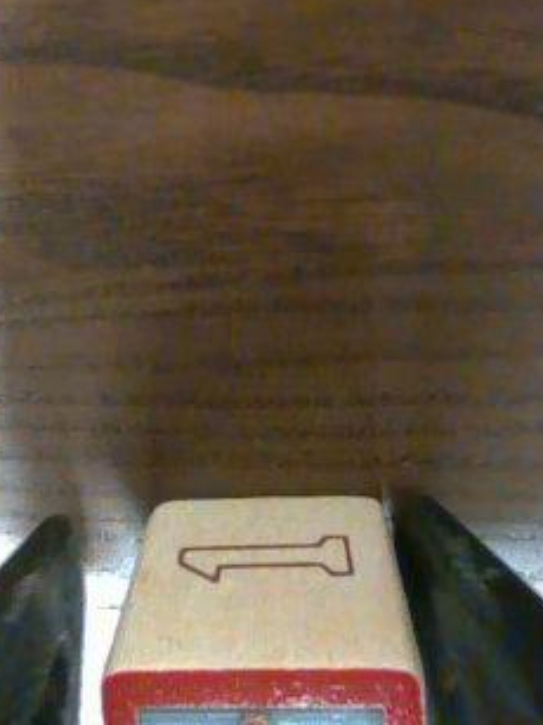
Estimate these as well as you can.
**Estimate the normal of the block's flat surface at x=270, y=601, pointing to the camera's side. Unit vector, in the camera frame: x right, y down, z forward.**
[-0.05, -0.90, -0.44]

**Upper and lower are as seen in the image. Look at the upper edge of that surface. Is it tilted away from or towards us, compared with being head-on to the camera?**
Away from us.

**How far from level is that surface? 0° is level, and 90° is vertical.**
83°.

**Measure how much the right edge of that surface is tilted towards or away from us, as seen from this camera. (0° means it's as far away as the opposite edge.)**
Towards us by 4°.

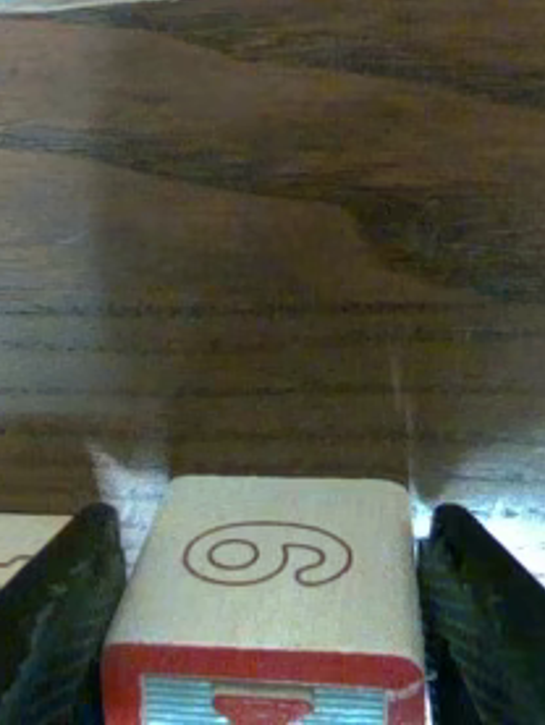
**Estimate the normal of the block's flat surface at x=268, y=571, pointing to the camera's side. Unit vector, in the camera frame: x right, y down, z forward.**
[-0.05, -0.93, -0.37]

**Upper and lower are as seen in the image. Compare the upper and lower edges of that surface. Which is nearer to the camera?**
The lower edge.

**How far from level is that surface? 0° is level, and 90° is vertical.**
90°.

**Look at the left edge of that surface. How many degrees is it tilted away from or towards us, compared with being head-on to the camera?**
Away from us by 5°.

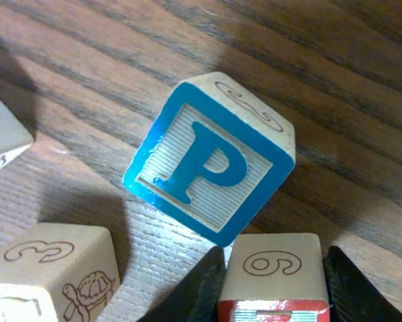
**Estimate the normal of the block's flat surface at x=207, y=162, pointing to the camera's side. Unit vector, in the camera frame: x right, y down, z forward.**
[-0.28, 0.33, -0.90]

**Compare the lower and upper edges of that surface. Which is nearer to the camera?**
The upper edge.

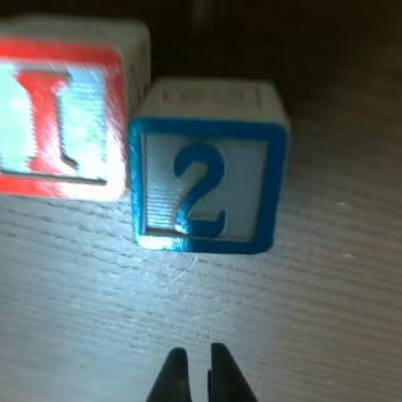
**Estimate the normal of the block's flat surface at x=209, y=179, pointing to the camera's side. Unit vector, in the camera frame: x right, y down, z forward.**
[-0.05, 0.47, -0.88]

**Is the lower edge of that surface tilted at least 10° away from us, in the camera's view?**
Yes.

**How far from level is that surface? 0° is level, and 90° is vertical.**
0°.

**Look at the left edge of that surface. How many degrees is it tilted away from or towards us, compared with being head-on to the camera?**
Away from us by 2°.

